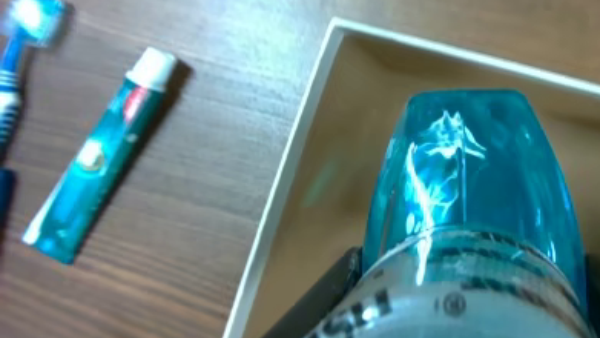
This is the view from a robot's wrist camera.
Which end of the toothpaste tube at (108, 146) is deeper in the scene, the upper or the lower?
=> Lower
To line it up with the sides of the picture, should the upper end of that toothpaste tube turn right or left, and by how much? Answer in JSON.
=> {"turn": "left", "degrees": 31}
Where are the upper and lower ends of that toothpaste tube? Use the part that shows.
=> (164, 51) and (40, 257)
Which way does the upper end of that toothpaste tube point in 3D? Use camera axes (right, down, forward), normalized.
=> x=0.46, y=-0.84, z=-0.28
